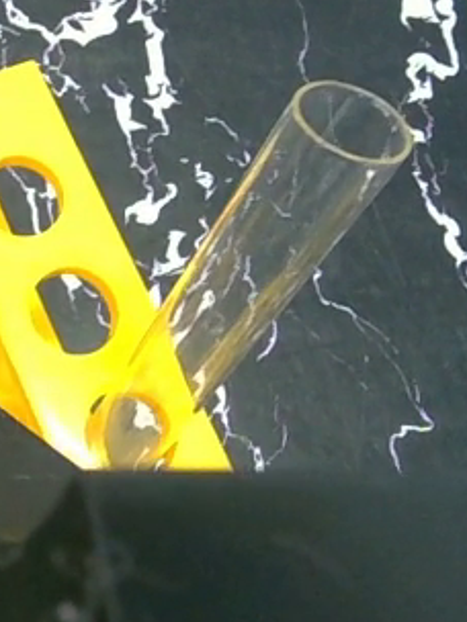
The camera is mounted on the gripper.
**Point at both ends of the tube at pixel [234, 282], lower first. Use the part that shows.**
[99, 452] and [379, 97]

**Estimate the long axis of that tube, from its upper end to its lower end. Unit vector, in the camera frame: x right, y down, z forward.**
[-0.41, 0.53, 0.75]

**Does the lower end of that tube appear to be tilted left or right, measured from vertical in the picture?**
left

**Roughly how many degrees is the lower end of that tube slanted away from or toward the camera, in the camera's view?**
away by 50°

